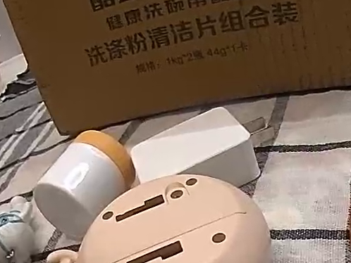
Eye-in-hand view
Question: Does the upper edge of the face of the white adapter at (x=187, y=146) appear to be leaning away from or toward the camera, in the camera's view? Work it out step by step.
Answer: Normal (right, down, forward): (-0.34, -0.82, -0.46)
Result: away

